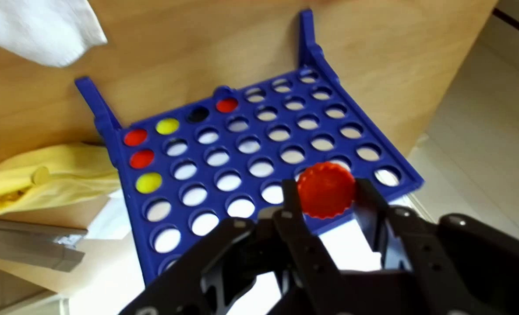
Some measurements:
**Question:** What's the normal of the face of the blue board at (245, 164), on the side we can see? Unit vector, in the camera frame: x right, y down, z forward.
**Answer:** [-0.09, -0.58, -0.81]

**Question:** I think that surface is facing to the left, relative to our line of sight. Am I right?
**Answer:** Yes

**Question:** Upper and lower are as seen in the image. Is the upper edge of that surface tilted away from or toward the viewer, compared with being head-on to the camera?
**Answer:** Away

